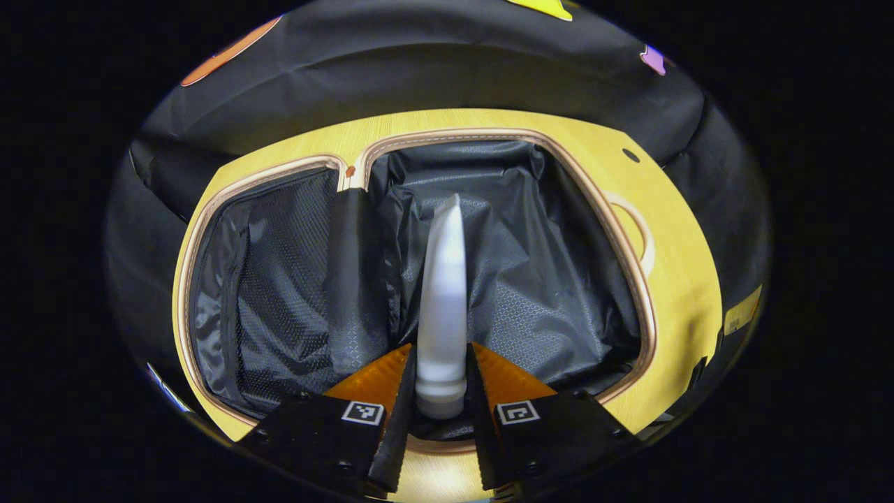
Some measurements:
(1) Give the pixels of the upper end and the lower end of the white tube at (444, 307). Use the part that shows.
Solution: (450, 193) and (438, 420)
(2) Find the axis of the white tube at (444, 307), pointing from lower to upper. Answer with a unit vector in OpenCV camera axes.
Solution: [0.04, -0.85, 0.53]
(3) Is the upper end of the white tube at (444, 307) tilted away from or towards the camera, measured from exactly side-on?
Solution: away
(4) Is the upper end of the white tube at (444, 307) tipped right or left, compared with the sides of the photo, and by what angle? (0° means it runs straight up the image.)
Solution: 3° right
